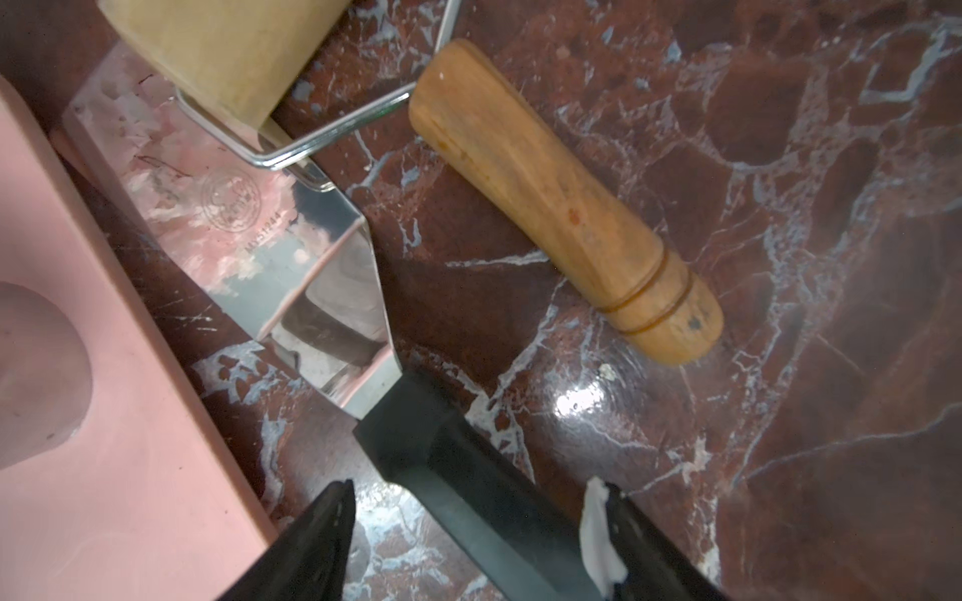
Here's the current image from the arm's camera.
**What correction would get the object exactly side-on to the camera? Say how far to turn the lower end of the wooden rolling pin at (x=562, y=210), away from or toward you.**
turn it 7° toward me

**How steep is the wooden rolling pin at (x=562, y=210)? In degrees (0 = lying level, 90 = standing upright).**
0°

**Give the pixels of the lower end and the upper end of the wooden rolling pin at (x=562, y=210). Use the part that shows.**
(x=701, y=356) and (x=426, y=67)

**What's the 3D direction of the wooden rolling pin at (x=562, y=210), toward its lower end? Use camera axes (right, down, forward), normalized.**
(0.73, 0.68, 0.09)

